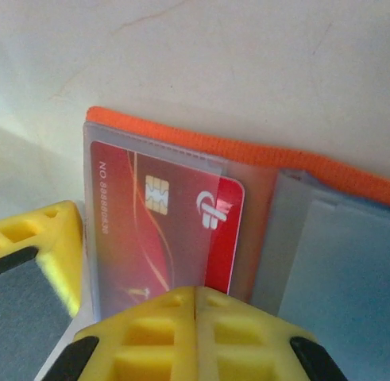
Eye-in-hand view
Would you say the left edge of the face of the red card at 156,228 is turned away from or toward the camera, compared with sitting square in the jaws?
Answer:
Away from the camera.
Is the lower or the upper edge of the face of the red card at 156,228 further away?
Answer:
The lower edge.
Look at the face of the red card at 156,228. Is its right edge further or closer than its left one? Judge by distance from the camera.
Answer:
Closer.
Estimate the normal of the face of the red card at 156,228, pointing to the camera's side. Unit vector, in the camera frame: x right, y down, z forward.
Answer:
x=-0.54, y=0.30, z=-0.79
